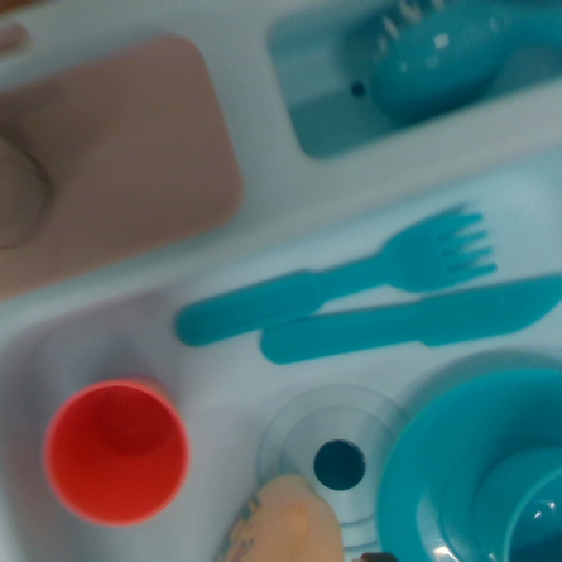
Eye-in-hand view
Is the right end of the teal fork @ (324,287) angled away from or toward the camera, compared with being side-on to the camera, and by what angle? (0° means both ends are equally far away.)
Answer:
away from the camera by 10°
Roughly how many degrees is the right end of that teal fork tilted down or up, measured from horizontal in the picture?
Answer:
up by 17°
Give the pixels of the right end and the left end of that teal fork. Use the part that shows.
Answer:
(489,238) and (176,332)
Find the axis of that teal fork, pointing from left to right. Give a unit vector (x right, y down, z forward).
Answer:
(0.95, -0.29, 0.11)
